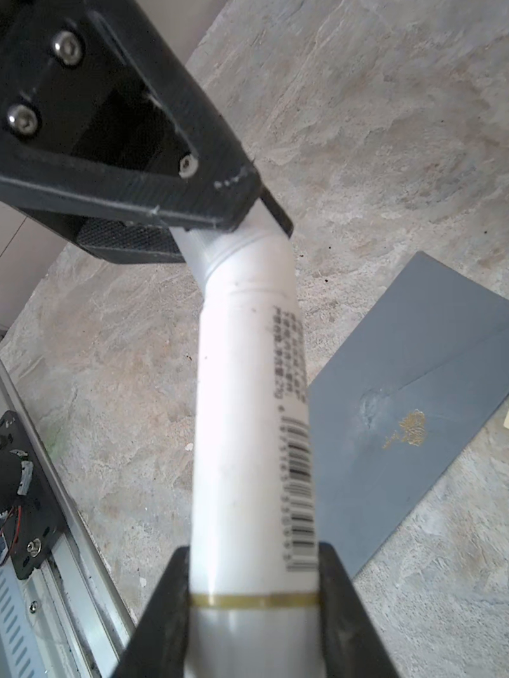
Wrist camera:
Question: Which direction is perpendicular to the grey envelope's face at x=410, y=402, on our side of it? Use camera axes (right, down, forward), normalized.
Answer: [-0.51, -0.38, -0.78]

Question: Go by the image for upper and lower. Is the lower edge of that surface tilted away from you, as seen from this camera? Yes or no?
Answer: no

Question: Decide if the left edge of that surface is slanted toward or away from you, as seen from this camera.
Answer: away

